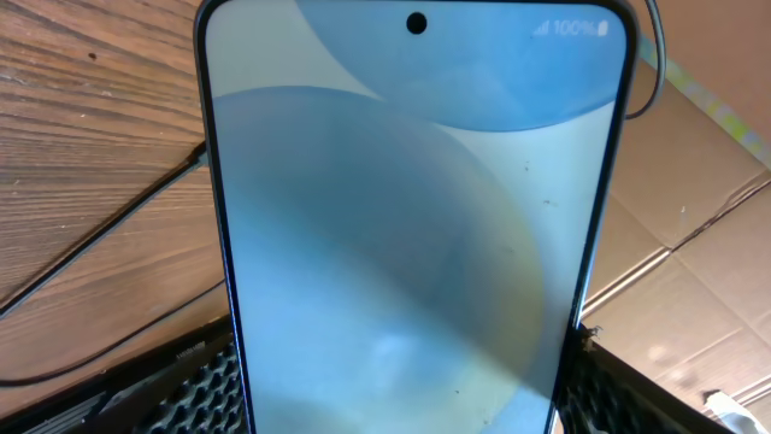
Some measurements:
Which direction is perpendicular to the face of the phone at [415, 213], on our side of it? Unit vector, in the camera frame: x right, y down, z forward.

(-0.02, 0.34, -0.94)

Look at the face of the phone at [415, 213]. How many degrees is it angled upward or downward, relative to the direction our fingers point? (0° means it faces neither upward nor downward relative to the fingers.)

6 deg upward

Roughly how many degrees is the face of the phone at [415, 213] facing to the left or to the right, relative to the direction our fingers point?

1 deg to the left

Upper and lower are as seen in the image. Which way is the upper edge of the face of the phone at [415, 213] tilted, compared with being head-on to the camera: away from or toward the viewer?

toward the viewer

